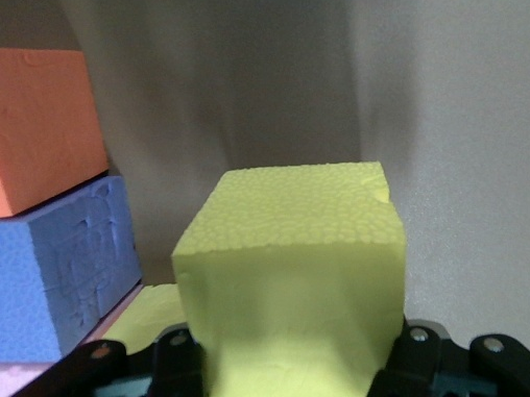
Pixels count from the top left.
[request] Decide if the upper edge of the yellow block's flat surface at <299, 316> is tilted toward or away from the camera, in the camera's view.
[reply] toward the camera
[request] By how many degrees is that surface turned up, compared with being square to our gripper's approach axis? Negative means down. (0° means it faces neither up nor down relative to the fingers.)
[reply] -11
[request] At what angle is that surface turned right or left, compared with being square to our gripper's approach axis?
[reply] right by 3°
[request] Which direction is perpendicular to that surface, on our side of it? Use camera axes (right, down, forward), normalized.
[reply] (-0.10, 0.41, -0.91)
